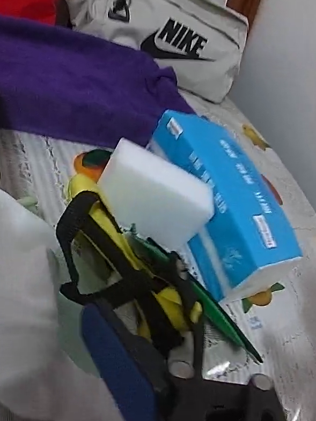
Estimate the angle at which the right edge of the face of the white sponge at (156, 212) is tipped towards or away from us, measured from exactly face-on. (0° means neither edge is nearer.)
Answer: 11° away
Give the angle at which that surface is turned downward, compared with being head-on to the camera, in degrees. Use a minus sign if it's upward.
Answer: 46
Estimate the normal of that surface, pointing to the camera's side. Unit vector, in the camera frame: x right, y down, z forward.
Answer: [0.14, 0.71, -0.69]
